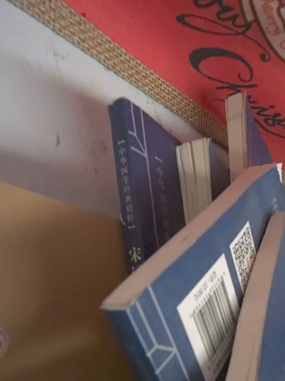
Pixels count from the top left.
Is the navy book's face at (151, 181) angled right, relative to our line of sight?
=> Yes
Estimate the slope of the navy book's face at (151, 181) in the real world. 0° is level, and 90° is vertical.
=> 14°
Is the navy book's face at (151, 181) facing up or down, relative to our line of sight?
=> Up
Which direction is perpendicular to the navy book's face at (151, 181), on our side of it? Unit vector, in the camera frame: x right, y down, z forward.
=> x=0.77, y=-0.28, z=-0.57
